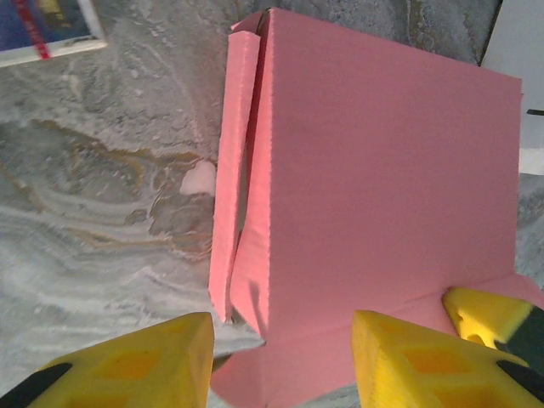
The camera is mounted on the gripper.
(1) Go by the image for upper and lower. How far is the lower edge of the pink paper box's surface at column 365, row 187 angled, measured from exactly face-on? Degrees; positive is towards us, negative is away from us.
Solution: -6
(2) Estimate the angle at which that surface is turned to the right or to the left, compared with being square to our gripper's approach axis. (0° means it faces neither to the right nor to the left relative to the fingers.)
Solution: To the right by 32 deg
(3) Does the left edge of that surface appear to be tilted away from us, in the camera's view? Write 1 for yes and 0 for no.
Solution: 0
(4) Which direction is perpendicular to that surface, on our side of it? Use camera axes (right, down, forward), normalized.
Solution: x=0.49, y=0.12, z=-0.86
